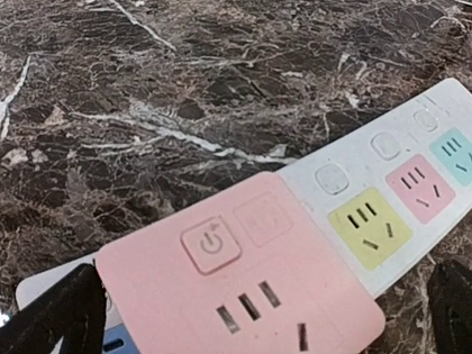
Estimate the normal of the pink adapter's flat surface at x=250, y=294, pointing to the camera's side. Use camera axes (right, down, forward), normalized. [0.14, -0.45, -0.88]
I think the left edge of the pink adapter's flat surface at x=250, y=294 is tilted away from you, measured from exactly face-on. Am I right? no
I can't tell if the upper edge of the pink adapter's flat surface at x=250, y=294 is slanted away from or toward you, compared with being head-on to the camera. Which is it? away from me
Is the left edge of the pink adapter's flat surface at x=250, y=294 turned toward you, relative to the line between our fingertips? yes
